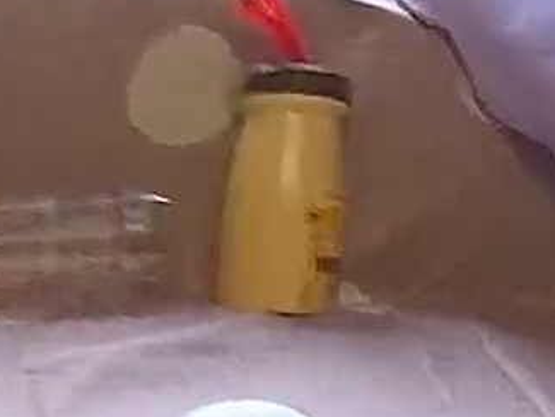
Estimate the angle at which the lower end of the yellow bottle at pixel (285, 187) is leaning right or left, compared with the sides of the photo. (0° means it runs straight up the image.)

5° left

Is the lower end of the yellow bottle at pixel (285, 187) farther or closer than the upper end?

closer

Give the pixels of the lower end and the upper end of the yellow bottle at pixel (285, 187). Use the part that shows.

(276, 313) and (296, 63)

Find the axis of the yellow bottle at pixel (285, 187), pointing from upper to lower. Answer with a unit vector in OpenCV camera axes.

(-0.05, 0.98, -0.18)

